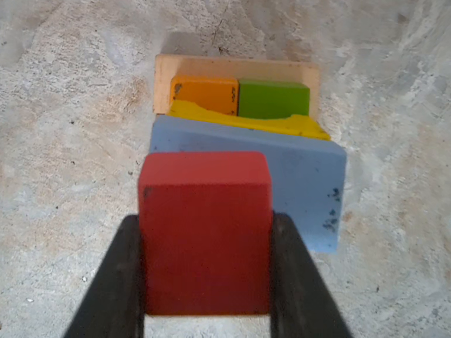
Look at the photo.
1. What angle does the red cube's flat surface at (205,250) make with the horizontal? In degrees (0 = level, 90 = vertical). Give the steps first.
Normal (right, down, forward): x=0.02, y=0.39, z=-0.92
Up: x=0.04, y=0.32, z=-0.95
Result: 4°.
